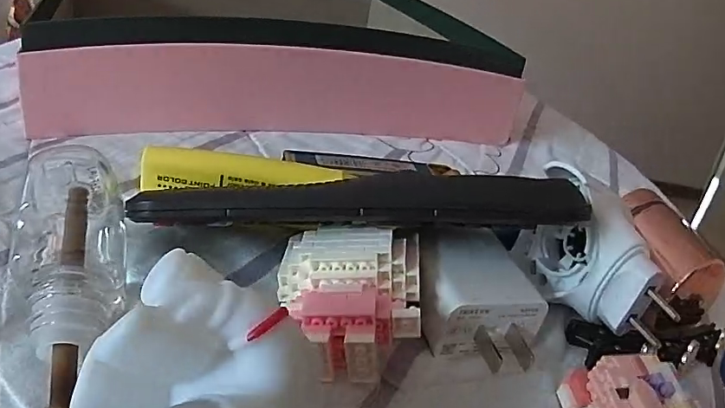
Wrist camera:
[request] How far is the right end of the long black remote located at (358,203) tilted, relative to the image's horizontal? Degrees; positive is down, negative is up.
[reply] -2
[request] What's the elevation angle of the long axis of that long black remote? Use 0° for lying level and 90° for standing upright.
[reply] 14 degrees
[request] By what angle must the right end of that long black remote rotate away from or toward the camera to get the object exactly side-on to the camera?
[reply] turn it toward the camera by 1 degree
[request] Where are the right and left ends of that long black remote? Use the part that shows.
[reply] (590,203) and (123,216)
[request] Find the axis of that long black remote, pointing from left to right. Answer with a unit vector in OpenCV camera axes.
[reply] x=1.00, y=-0.04, z=0.02
